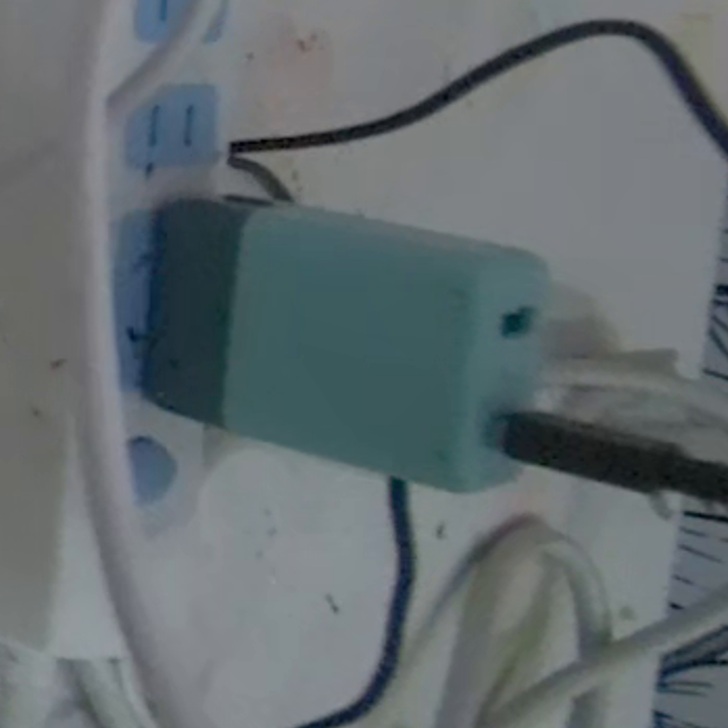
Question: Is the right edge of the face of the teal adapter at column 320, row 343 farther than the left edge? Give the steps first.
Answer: Normal (right, down, forward): x=-0.34, y=0.14, z=-0.93
Result: no

